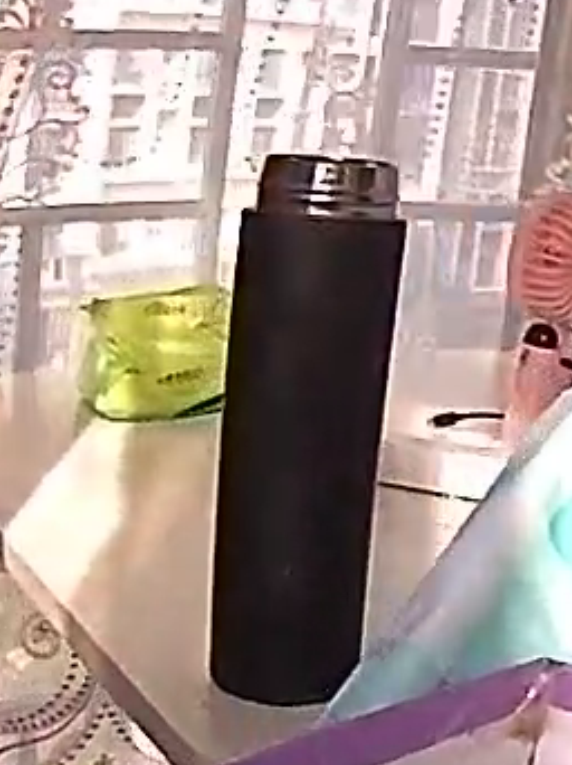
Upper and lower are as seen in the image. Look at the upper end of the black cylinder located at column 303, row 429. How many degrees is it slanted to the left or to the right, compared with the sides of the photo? right by 5 degrees
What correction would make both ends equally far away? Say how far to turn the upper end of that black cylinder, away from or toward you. turn it away from me by 11 degrees
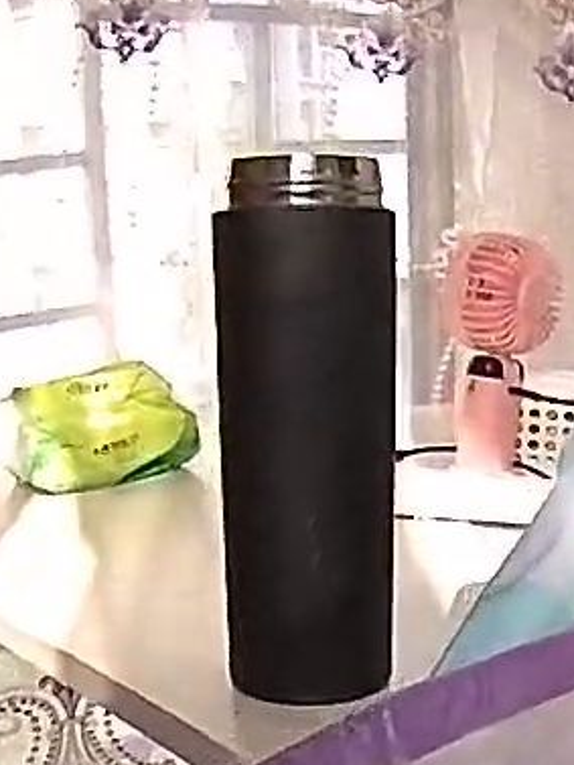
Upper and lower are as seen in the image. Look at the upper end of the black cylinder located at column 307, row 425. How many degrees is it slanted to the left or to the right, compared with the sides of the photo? left by 1 degree
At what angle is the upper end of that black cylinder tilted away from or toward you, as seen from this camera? toward by 6 degrees
